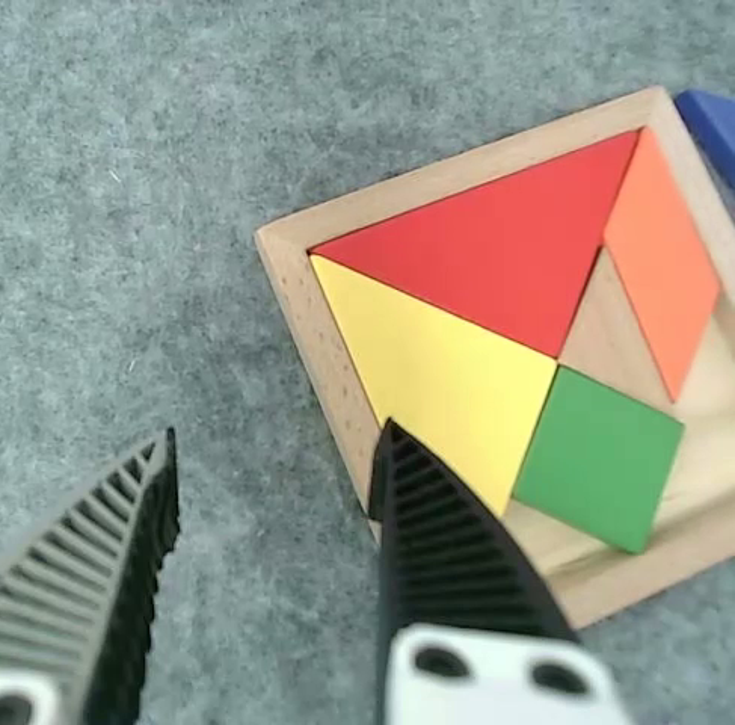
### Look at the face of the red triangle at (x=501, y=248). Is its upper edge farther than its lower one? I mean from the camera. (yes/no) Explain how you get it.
Normal (right, down, forward): [0.23, -0.11, -0.97]
Result: Yes

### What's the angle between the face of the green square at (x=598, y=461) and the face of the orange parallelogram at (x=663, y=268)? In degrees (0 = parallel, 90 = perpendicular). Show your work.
Normal (right, down, forward): [0.23, -0.11, -0.97]
Other normal: [0.24, -0.10, -0.97]
Result: 1°

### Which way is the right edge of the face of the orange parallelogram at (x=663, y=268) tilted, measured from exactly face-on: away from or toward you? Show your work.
Normal (right, down, forward): [0.24, -0.10, -0.97]
Result: Away from me

